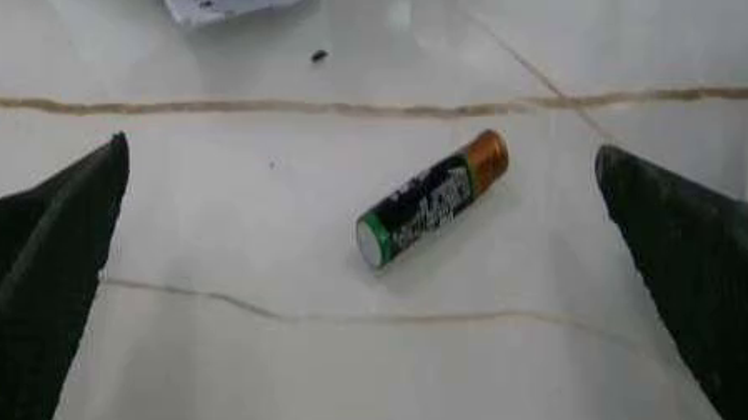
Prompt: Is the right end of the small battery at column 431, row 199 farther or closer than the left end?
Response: farther

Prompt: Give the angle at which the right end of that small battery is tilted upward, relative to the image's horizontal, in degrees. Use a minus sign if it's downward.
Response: 35

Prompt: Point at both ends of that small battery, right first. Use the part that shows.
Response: column 506, row 146 and column 359, row 250

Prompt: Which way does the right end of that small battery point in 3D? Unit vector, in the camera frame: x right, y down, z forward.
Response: (0.77, -0.39, 0.51)

